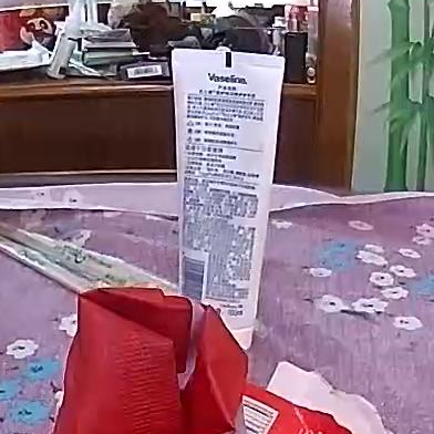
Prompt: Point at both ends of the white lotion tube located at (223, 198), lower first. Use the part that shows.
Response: (222, 349) and (219, 49)

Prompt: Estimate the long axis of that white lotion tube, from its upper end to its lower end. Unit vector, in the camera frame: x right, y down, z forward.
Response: x=0.00, y=0.98, z=0.18

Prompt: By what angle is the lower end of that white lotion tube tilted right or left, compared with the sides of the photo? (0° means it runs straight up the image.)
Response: 1 degree right

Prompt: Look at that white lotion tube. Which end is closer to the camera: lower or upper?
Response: upper

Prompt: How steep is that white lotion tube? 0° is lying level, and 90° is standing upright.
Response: 82 degrees

